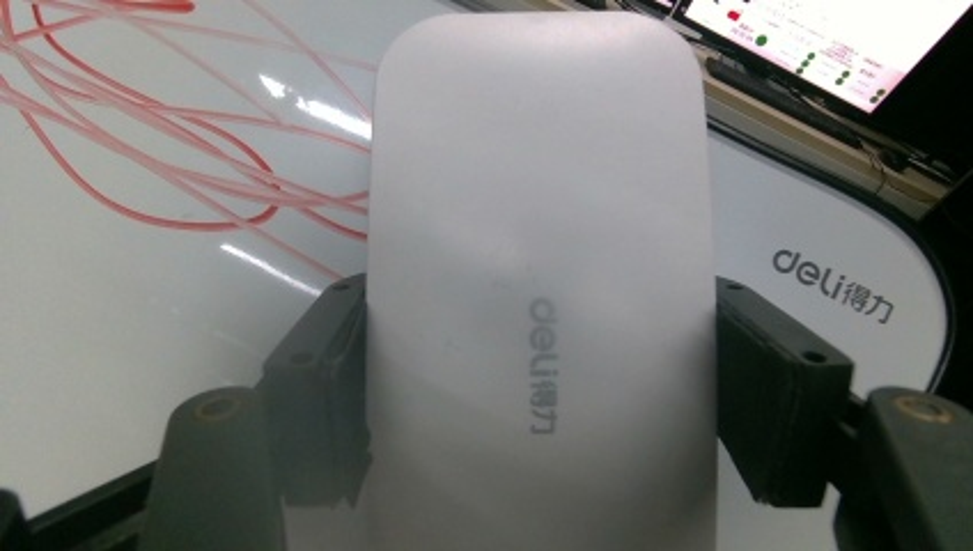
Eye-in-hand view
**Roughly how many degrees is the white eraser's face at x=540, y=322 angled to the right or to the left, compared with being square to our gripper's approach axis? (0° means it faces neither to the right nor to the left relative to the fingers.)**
To the left by 1 degree.

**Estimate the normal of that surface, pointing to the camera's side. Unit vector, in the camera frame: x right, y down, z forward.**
[-0.01, -0.06, -1.00]

